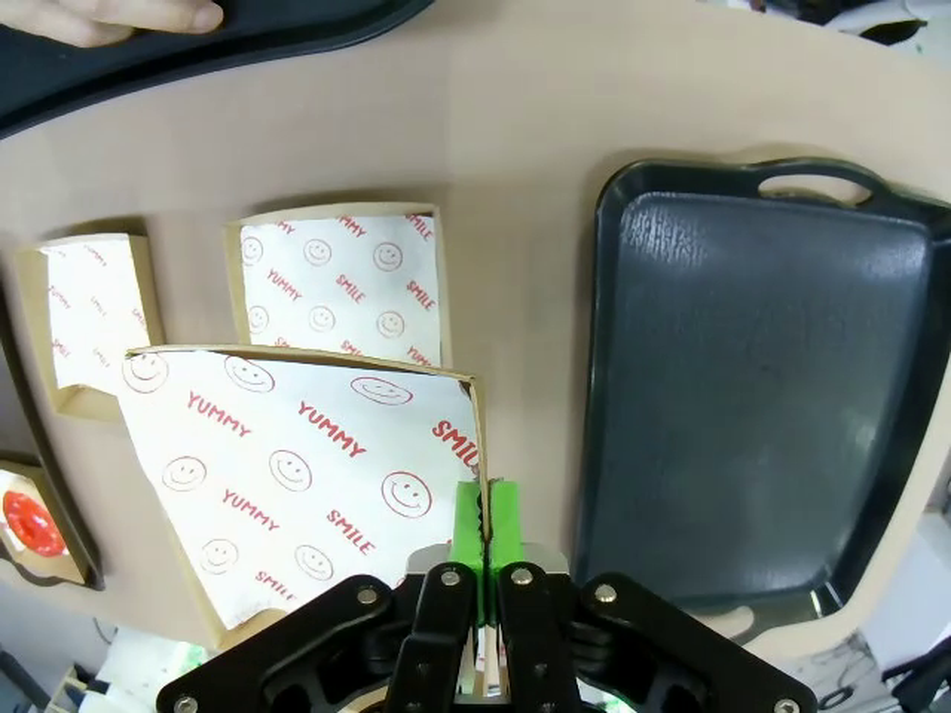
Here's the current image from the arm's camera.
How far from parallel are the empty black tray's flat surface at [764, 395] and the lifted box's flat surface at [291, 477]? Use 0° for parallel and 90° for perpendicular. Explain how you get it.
Normal (right, down, forward): [-0.05, 0.40, -0.92]
Other normal: [-0.08, 0.33, -0.94]
Result: 5°
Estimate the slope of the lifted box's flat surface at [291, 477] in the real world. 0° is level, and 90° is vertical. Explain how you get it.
Normal (right, down, forward): [-0.08, 0.33, -0.94]
Up: [-0.06, 0.40, -0.91]
Result: 5°
